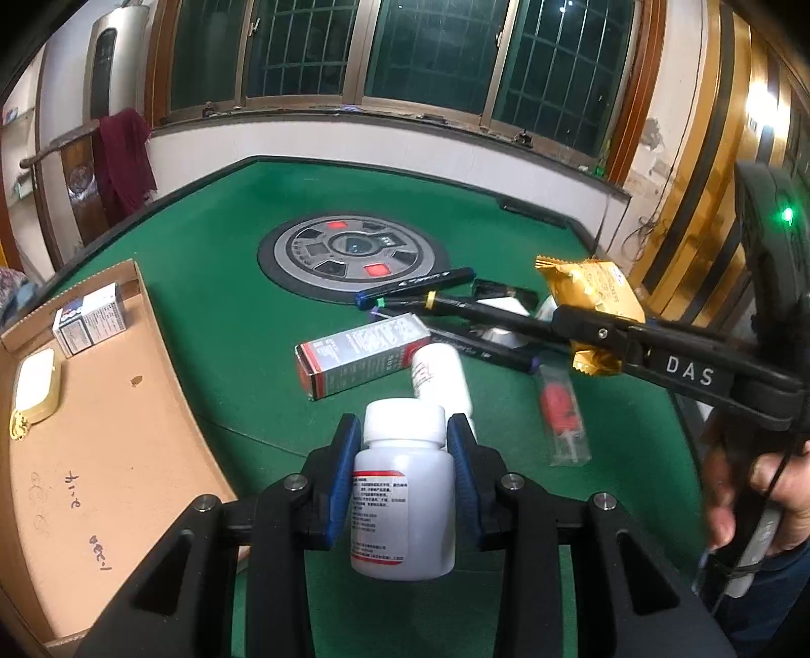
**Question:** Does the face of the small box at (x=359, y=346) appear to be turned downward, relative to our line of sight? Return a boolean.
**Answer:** false

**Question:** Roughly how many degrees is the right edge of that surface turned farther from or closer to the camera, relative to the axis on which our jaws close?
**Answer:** 10° farther from the camera

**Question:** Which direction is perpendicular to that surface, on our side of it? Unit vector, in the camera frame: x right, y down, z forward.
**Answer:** [0.19, -0.71, -0.68]

